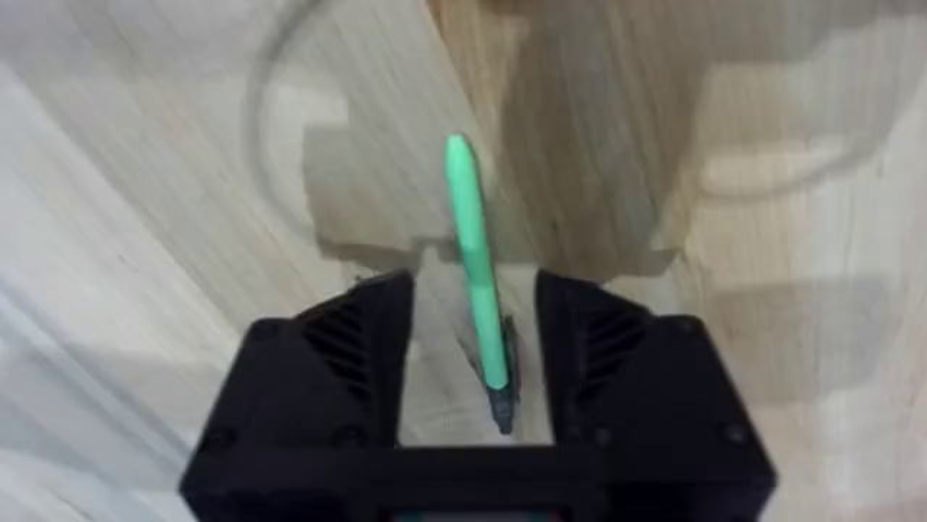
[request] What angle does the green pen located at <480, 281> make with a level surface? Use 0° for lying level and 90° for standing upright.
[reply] 1 deg.
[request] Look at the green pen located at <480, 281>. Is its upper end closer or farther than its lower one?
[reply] Closer.
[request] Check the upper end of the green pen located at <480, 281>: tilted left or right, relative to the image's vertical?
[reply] Left.
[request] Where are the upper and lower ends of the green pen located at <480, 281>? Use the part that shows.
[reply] <455, 134> and <506, 433>
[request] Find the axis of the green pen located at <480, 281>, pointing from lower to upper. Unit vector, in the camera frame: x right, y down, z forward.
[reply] [-0.15, -0.83, -0.54]
